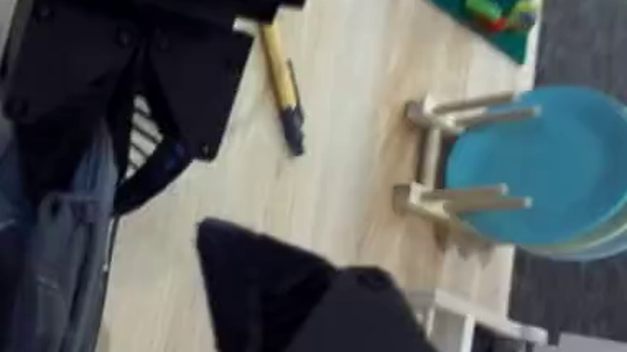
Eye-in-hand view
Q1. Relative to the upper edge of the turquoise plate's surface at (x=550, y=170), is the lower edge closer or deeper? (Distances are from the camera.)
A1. Closer

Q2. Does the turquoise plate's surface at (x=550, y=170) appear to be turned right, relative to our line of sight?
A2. No

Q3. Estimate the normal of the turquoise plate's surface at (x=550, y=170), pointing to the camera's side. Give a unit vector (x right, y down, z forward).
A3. x=-0.56, y=-0.38, z=-0.74

